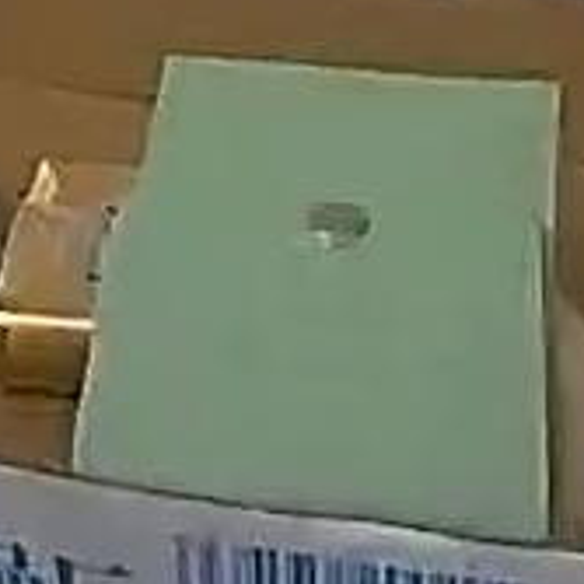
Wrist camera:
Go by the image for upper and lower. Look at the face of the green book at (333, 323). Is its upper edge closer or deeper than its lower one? deeper
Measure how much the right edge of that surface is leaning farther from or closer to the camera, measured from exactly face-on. closer by 1°
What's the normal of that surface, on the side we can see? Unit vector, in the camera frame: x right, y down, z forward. [-0.03, -0.67, -0.75]
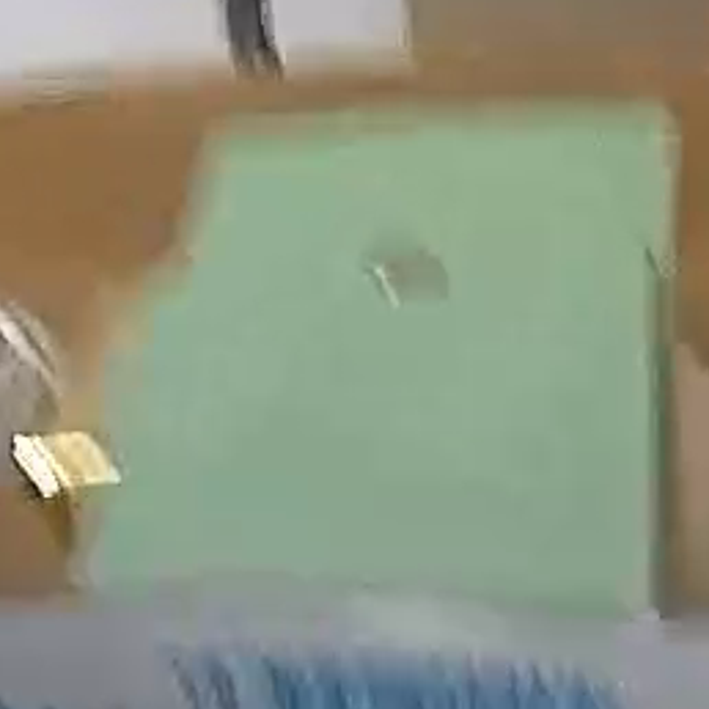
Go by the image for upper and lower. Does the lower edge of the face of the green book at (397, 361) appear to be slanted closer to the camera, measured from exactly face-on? yes
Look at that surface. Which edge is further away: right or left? left
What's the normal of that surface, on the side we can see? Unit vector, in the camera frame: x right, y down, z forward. [-0.16, -0.74, -0.66]
